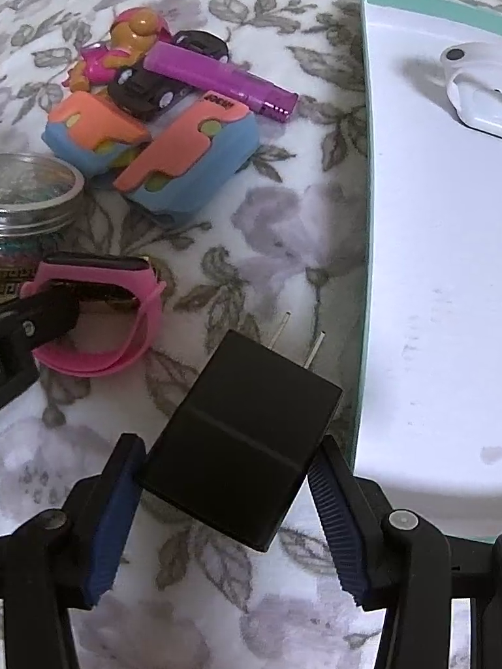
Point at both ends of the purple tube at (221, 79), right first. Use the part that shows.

(293, 110) and (146, 53)

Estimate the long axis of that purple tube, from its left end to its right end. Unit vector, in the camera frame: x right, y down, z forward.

x=0.90, y=0.39, z=0.19

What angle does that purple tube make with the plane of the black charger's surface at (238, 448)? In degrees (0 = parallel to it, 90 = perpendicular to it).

14°

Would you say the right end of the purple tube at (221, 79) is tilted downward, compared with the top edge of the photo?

Yes

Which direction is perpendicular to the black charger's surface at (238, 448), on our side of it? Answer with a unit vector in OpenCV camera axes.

x=0.08, y=-0.34, z=-0.94

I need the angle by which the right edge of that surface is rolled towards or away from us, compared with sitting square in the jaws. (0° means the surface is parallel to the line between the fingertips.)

1° away

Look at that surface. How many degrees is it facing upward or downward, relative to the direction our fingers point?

34° up

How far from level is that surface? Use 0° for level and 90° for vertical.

13°

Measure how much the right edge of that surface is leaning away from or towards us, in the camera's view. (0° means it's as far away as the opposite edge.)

3° away

